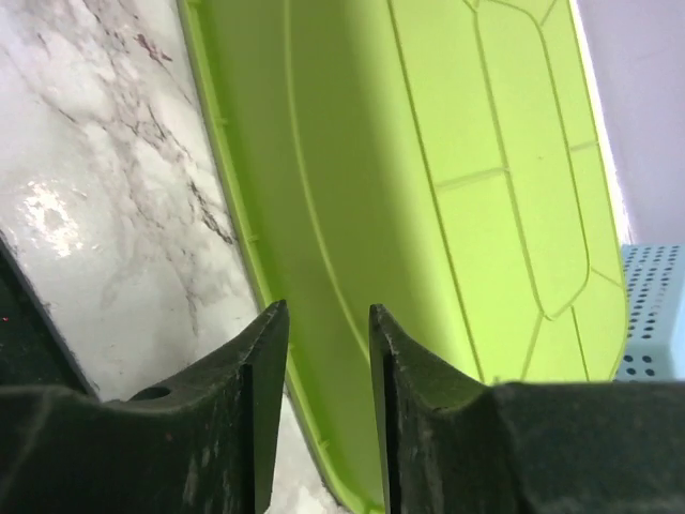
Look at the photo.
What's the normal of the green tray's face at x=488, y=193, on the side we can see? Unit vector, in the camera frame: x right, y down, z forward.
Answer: [0.66, -0.10, -0.74]
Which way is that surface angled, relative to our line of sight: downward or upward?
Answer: Up
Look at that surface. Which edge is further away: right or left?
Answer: Right
